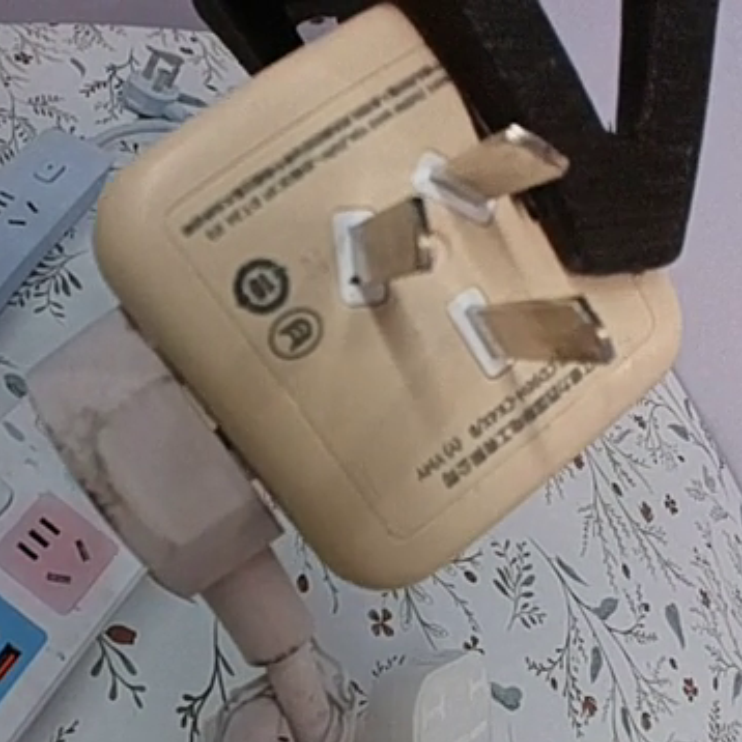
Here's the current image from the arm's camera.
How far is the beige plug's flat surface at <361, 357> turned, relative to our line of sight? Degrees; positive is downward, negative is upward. 3
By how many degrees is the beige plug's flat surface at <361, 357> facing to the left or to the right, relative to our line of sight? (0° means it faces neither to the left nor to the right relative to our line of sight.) 18° to the right
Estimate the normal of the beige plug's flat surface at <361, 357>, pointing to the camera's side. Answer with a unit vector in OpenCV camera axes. (0.32, 0.06, -0.95)
